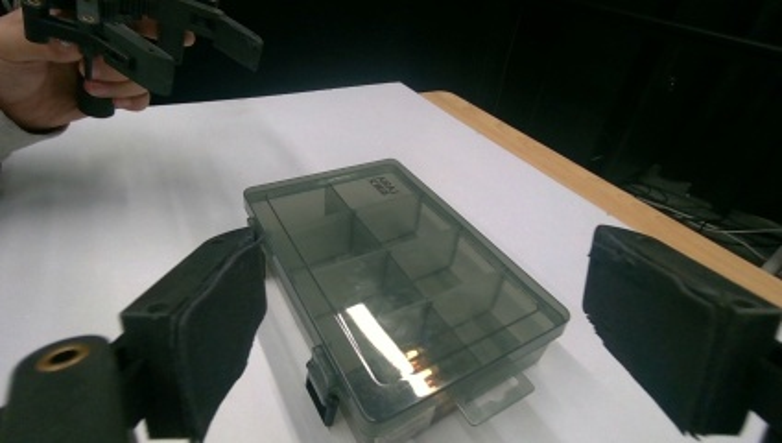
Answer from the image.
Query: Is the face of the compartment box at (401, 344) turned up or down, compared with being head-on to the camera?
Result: up
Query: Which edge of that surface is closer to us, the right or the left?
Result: left
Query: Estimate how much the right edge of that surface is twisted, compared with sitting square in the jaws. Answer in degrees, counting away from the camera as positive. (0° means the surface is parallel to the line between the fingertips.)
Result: 7
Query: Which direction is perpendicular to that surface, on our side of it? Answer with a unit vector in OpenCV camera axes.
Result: (0.13, -0.82, -0.56)
